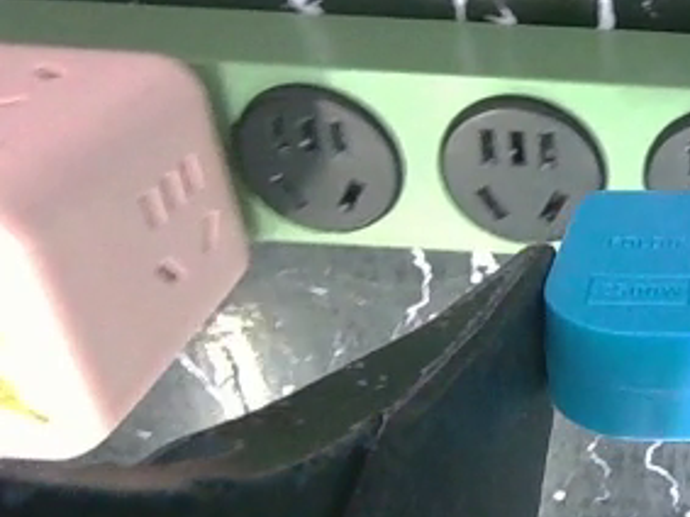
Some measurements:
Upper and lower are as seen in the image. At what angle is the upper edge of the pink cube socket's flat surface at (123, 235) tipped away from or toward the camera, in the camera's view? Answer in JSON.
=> {"direction": "toward", "degrees": 7}
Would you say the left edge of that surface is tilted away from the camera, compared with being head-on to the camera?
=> No.
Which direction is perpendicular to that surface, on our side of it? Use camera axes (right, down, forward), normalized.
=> (0.92, 0.06, -0.39)
